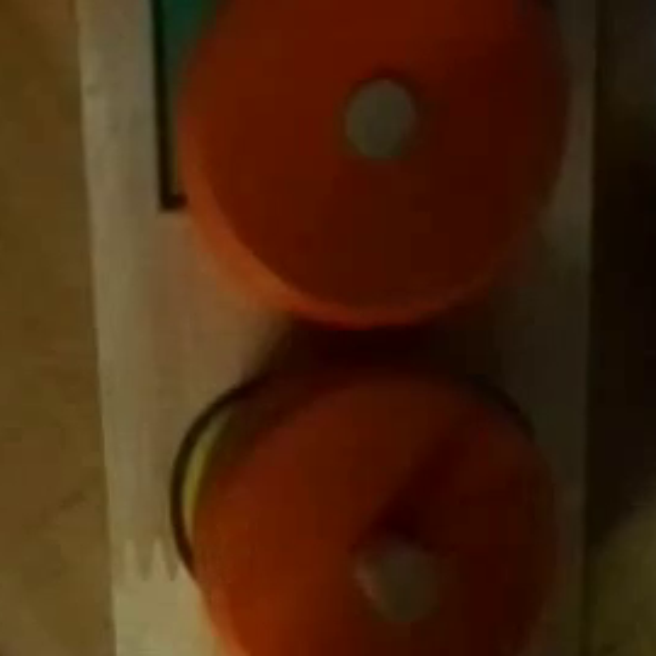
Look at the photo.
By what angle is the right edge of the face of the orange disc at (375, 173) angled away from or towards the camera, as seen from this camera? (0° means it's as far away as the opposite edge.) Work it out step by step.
Normal (right, down, forward): [0.15, 0.05, -0.99]
Result: 10° away
